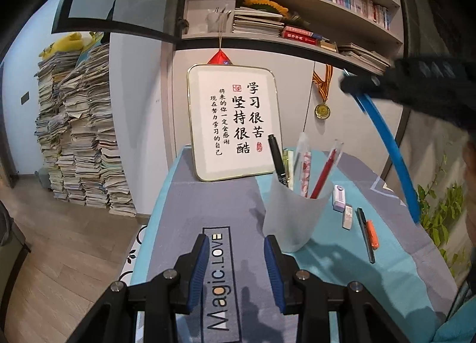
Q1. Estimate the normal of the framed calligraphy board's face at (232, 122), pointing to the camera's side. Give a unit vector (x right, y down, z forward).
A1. x=0.34, y=0.07, z=-0.94

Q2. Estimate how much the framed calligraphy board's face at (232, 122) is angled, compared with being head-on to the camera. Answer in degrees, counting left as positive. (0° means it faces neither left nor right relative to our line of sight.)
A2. -18

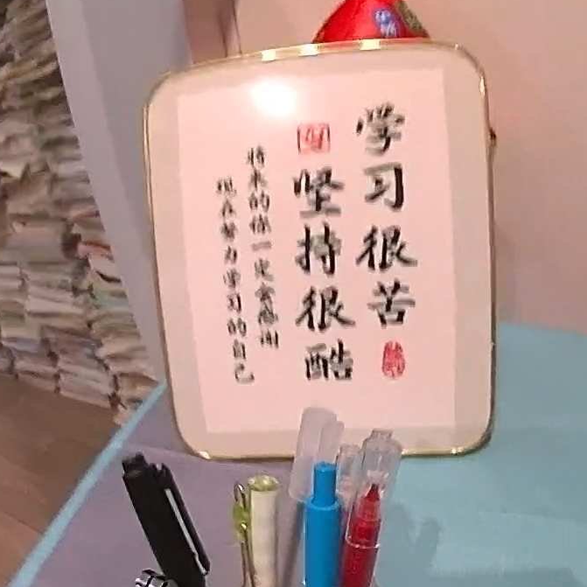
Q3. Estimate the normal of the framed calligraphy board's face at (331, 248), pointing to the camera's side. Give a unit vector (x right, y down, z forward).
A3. x=-0.19, y=0.07, z=-0.98

